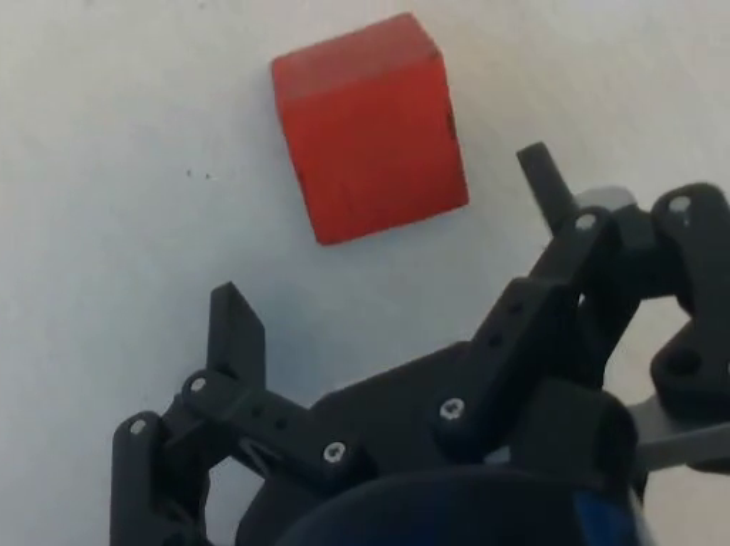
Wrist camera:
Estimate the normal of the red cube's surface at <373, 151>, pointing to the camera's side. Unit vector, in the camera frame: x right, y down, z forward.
(0.10, 0.51, -0.85)

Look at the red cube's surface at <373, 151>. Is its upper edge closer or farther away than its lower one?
Closer

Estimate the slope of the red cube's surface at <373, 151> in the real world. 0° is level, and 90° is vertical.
3°

